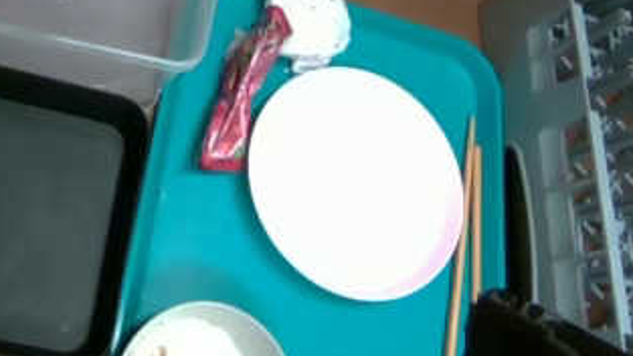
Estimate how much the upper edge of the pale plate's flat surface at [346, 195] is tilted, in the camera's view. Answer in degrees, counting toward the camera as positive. -14
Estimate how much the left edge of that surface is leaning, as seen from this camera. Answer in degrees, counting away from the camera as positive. -30
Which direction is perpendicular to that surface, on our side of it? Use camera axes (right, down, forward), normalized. [0.45, -0.23, -0.87]
